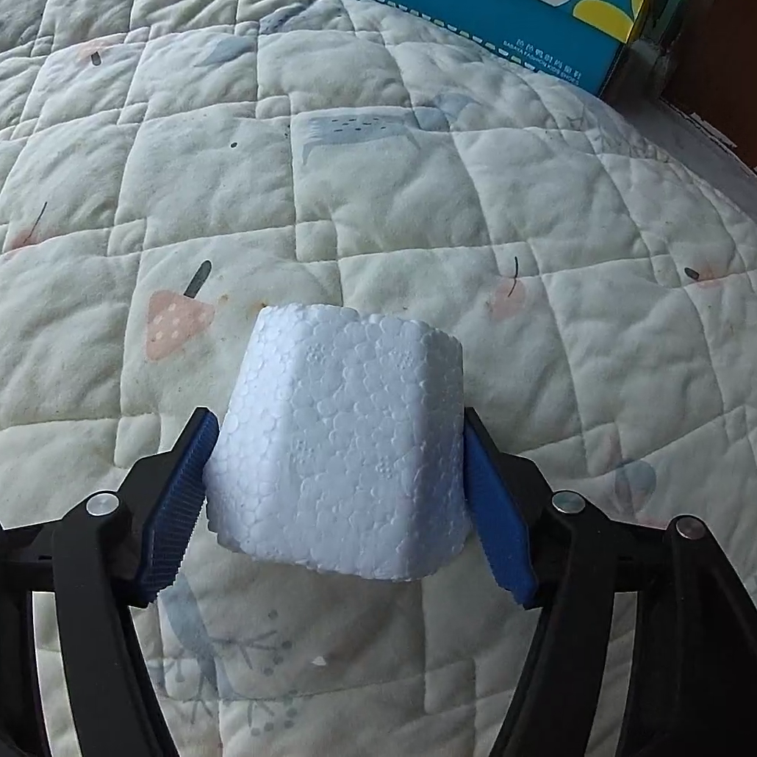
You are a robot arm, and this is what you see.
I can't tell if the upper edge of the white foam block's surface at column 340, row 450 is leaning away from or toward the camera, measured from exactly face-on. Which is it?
away from the camera

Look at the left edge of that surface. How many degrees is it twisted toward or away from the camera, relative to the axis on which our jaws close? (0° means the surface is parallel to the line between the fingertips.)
0°

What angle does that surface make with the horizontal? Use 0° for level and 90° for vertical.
2°

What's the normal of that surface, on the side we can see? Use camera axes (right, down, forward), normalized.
(0.10, -0.33, -0.94)

